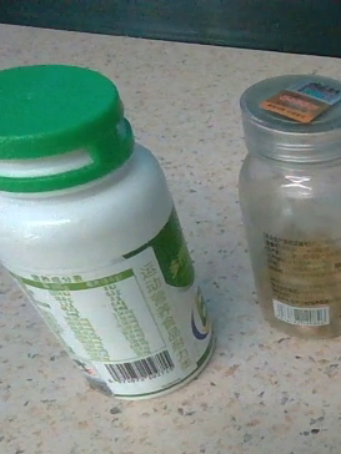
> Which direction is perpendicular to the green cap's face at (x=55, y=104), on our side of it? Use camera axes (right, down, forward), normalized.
[-0.20, -0.75, -0.63]
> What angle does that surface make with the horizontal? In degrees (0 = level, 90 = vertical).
2 degrees
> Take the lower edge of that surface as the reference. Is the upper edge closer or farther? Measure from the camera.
Farther
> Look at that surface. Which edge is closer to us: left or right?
Right
